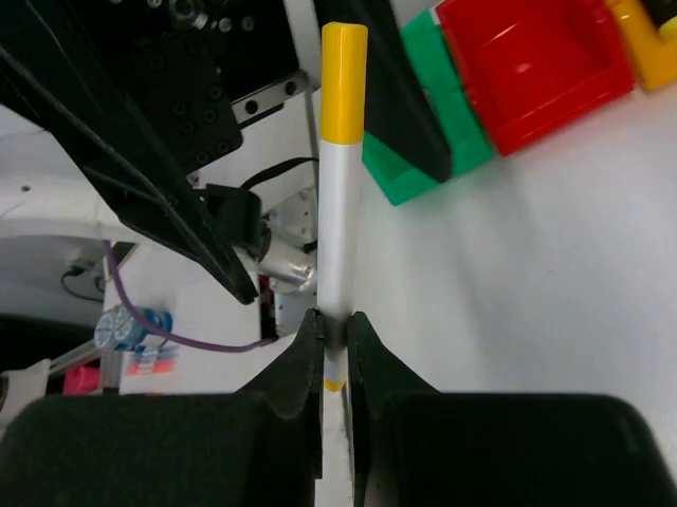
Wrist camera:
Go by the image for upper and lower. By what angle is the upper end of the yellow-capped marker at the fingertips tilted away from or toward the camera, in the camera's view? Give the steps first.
Ends: upper <346, 23>; lower <332, 390>
Axis, lower to upper (right, down, forward): x=0.03, y=-0.91, z=-0.41
Result: 22° toward
